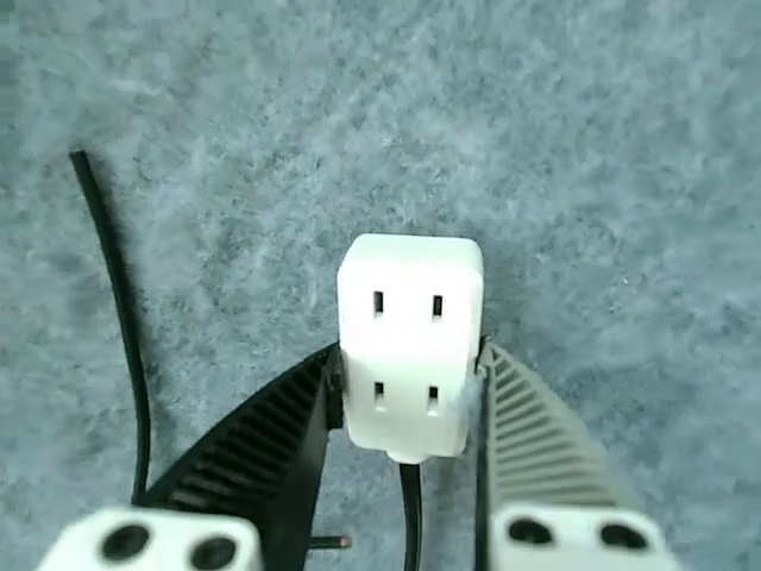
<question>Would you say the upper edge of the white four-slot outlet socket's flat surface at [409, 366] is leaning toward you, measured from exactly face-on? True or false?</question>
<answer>True</answer>
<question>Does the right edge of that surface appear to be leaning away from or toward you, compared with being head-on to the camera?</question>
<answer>Toward</answer>
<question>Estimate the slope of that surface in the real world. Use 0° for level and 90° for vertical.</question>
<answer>10 deg</answer>
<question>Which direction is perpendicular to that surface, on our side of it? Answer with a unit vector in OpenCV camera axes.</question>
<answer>x=-0.22, y=0.40, z=-0.89</answer>
